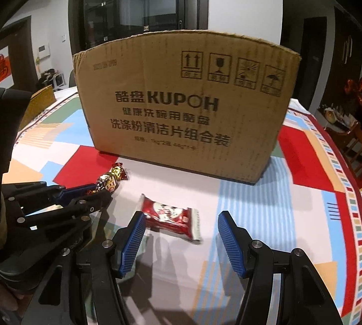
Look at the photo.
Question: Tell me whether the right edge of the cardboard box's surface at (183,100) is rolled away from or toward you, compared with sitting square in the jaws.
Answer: toward

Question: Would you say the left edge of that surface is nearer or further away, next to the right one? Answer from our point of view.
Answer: further away

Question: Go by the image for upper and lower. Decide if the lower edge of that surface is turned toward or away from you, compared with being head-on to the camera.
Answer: away

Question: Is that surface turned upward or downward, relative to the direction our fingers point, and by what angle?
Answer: down by 32 deg

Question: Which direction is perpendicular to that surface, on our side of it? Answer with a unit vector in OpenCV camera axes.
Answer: (-0.28, 0.66, -0.70)

